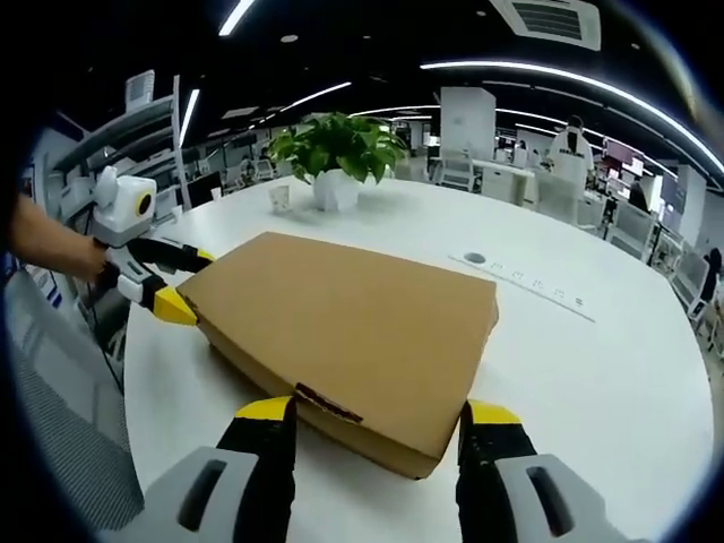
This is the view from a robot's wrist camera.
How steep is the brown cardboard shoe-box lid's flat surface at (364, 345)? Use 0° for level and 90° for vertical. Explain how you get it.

Normal (right, down, forward): [-0.06, -0.84, -0.53]
Up: [-0.06, -0.86, -0.51]
Result: 1 deg

